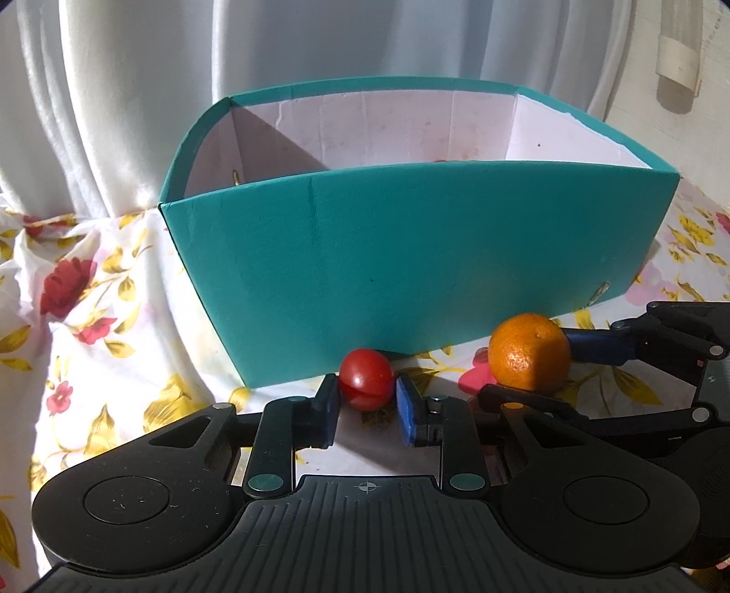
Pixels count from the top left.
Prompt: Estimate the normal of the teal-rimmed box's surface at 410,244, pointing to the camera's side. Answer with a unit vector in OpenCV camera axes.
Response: (0.24, 0.68, -0.69)

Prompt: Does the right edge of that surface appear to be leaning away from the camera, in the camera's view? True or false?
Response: true

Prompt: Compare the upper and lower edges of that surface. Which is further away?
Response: lower

